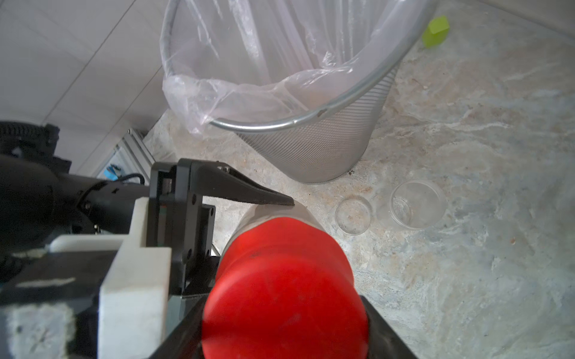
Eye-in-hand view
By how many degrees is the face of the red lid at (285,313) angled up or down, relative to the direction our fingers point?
23° up

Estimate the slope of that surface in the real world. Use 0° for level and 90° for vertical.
24°

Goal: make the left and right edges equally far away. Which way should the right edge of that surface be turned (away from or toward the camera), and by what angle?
Turn it 3° toward the camera

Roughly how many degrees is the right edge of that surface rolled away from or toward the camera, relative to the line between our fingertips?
1° away

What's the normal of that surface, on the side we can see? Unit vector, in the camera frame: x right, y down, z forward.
x=0.06, y=0.02, z=-1.00

